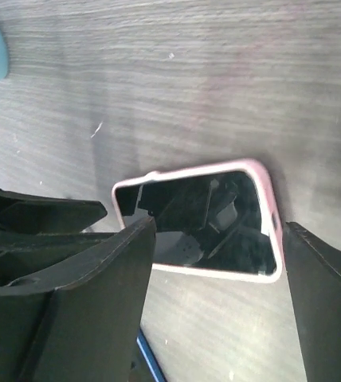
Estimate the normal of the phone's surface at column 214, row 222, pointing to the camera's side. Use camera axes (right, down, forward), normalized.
(-0.71, 0.28, -0.65)

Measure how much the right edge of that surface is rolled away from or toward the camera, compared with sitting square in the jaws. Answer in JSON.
{"direction": "toward", "degrees": 36}

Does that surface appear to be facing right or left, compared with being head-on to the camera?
left

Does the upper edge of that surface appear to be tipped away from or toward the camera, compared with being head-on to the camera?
toward

